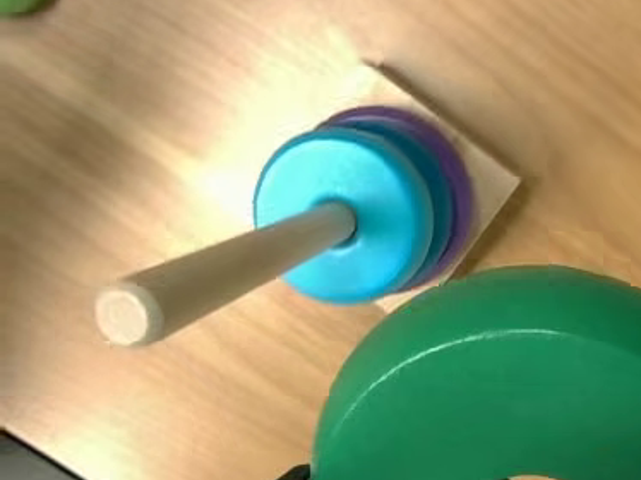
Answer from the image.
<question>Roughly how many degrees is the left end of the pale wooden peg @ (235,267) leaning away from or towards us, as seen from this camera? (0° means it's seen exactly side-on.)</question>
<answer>towards us by 61°</answer>
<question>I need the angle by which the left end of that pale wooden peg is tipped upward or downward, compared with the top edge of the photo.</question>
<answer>downward by 25°</answer>
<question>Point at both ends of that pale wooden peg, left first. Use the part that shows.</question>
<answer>(101,329) and (352,212)</answer>
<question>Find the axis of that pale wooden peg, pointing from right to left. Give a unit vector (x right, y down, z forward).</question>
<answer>[-0.38, 0.20, -0.90]</answer>
